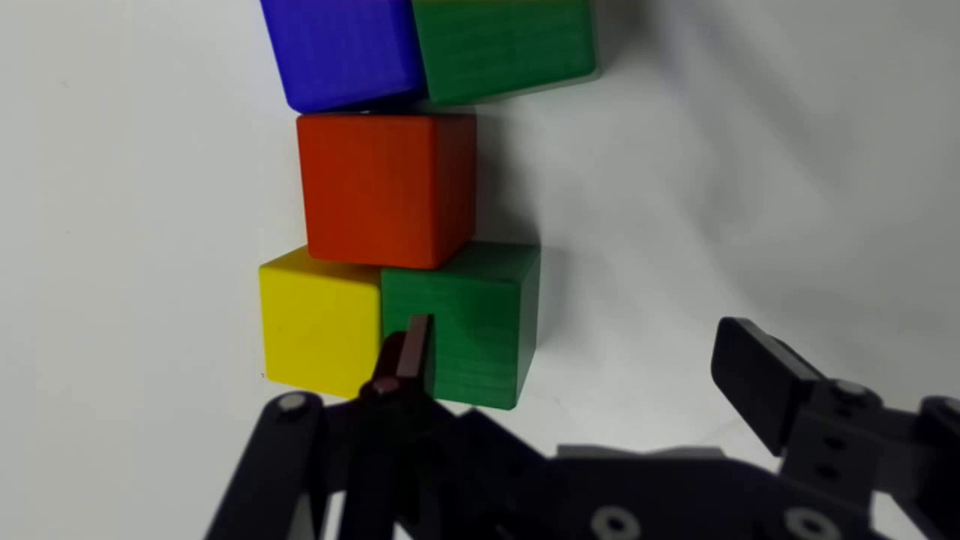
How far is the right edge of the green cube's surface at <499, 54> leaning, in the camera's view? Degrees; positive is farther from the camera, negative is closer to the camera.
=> -12
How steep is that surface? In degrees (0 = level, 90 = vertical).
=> 0°
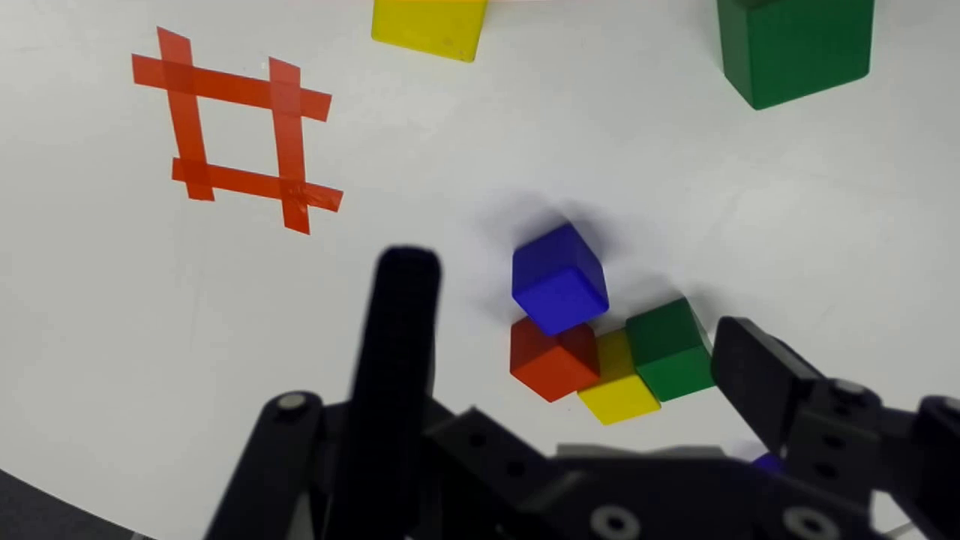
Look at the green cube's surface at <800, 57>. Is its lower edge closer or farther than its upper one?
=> Farther
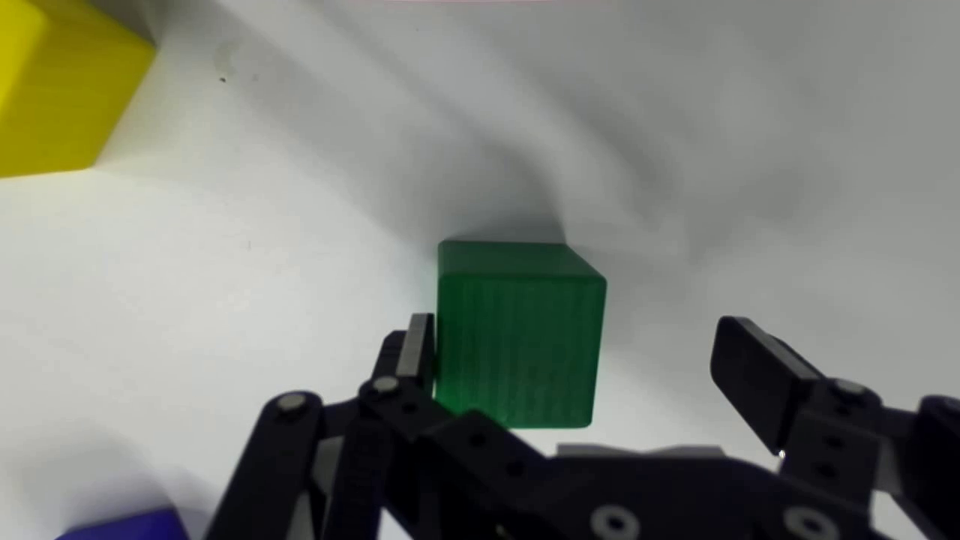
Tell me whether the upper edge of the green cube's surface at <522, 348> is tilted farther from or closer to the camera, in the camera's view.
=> Closer to the camera
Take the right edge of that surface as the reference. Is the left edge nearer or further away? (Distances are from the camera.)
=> Nearer
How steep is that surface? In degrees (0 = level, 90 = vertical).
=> 1°
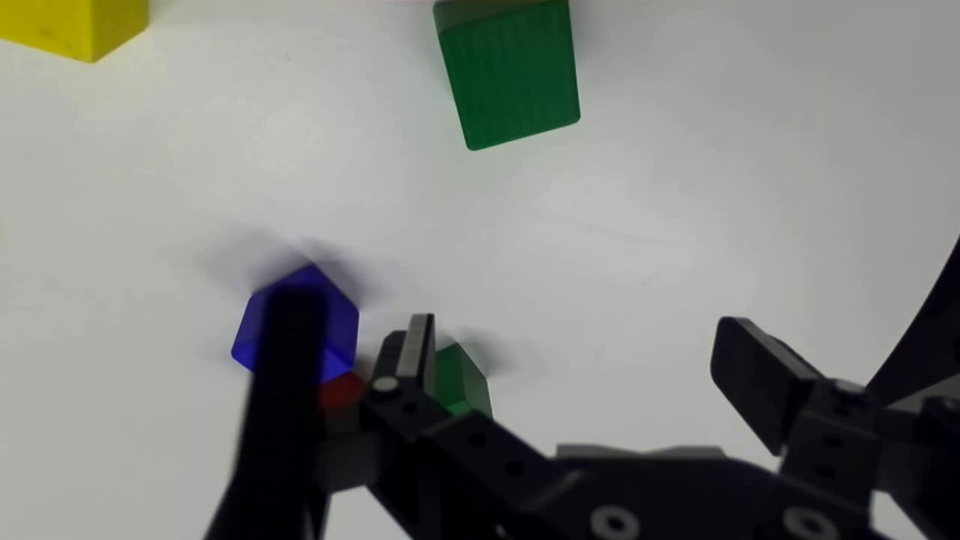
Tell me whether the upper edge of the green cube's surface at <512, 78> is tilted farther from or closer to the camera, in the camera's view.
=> Closer to the camera
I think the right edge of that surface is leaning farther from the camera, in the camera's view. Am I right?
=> Yes
